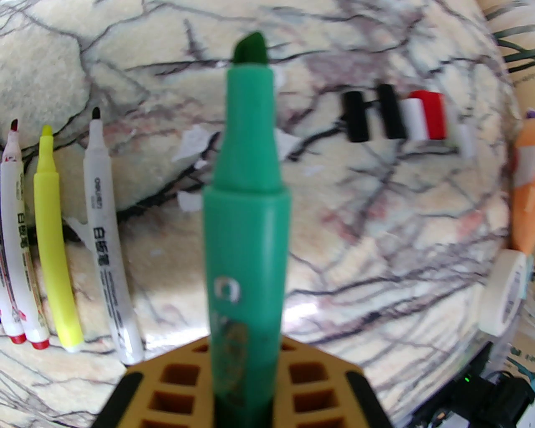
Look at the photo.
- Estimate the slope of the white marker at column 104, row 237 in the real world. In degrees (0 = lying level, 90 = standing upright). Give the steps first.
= Ends: upper column 96, row 107; lower column 135, row 363
Axis, lower to upper (right, down, forward): (-0.11, -0.99, -0.07)
Up: (0.32, 0.06, -0.95)
Result: 1 degree
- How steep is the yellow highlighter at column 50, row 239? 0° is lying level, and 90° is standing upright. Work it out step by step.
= Ends: lower column 75, row 351; upper column 49, row 125
Axis, upper to lower (right, down, forward): (0.05, 1.00, 0.06)
Up: (0.32, 0.06, -0.95)
Result: 1 degree
